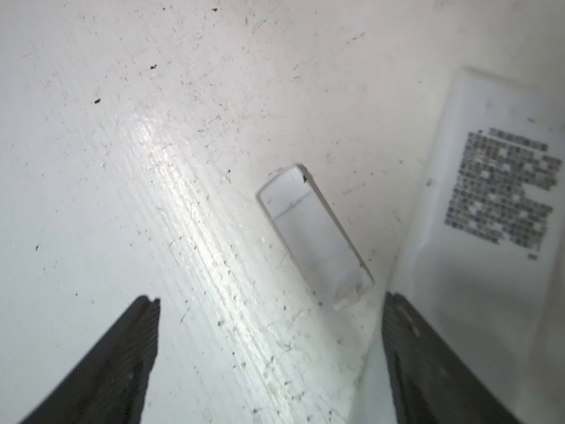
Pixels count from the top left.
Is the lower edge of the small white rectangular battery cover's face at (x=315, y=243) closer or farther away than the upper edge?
farther away
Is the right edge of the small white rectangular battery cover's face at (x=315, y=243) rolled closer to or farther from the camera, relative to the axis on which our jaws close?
closer
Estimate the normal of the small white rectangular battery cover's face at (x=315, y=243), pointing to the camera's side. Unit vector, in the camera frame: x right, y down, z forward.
x=-0.20, y=0.17, z=-0.97
